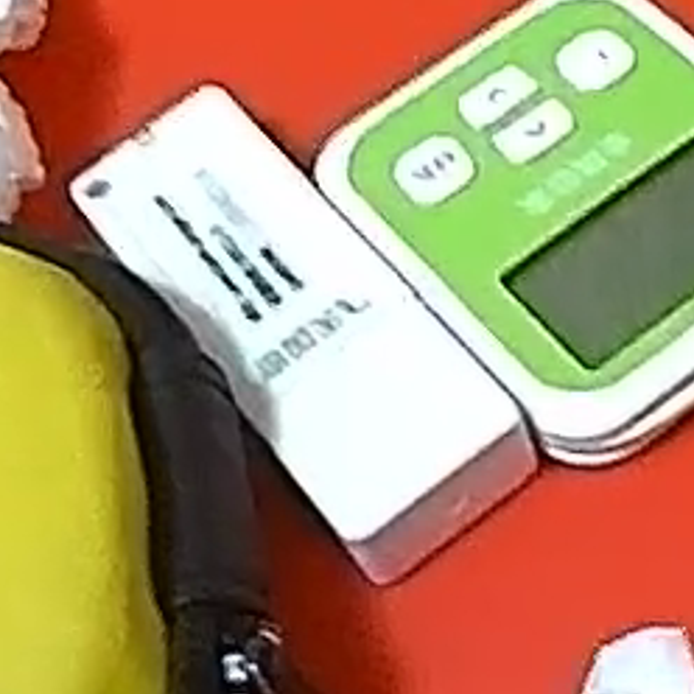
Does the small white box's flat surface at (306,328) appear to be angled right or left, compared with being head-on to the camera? Left.
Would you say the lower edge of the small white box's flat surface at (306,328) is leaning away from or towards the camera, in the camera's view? Towards.
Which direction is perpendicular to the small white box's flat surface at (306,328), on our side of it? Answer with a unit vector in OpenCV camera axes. (-0.30, -0.53, -0.79)
